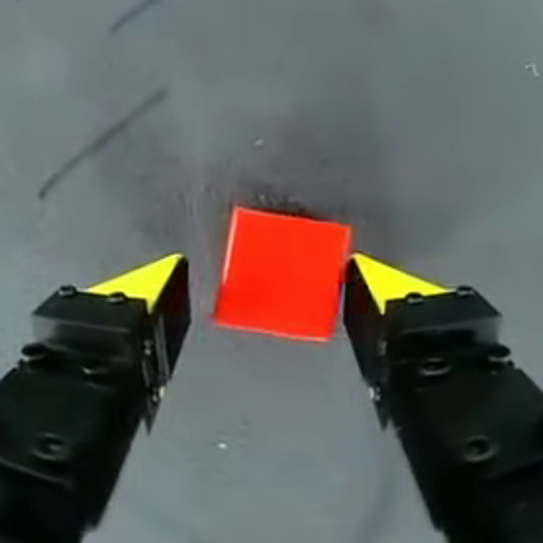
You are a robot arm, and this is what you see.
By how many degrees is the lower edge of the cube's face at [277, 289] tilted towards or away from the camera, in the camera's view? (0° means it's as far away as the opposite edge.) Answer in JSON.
{"direction": "away", "degrees": 21}

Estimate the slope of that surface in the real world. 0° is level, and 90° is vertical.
12°

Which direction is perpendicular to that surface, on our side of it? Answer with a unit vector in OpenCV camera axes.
[-0.06, 0.31, -0.95]

